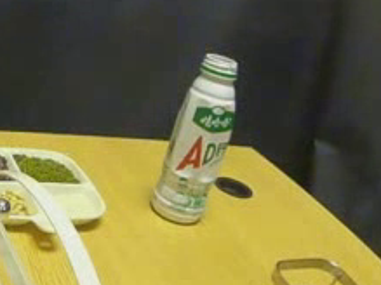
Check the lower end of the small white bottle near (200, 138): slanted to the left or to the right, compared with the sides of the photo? Left.
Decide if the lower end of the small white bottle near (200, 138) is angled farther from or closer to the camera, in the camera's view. Farther.
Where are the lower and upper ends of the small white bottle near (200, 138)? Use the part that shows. (173, 221) and (221, 55)
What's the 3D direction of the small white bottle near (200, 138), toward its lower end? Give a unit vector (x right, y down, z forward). [-0.27, 0.94, 0.23]
